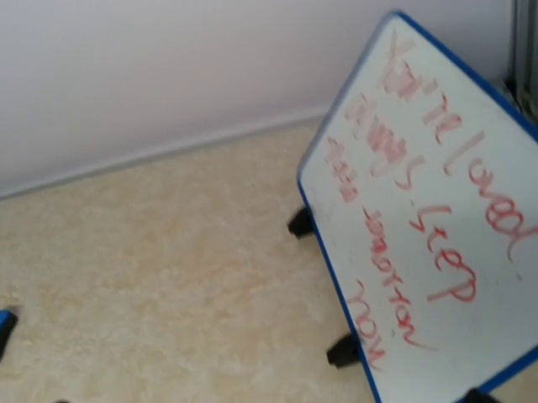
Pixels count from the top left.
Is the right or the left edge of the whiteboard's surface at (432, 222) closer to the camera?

the right edge

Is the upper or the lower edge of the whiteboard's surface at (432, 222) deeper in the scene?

the upper edge

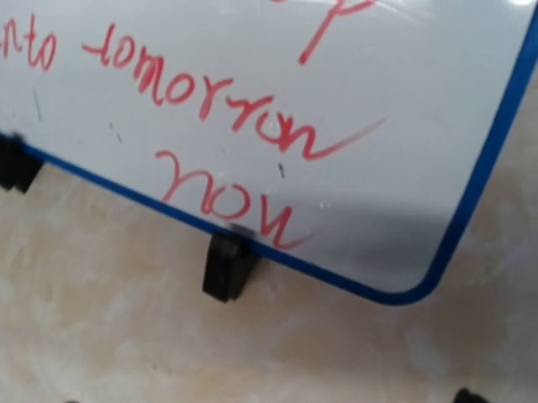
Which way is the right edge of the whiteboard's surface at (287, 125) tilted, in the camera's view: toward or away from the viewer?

toward the viewer

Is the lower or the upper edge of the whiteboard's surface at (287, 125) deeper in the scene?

the lower edge

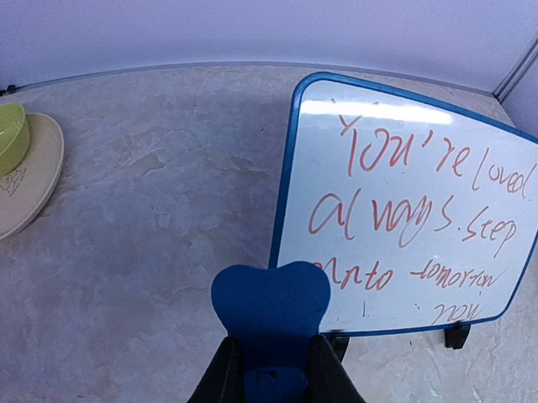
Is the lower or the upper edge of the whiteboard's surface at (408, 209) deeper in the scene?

the lower edge

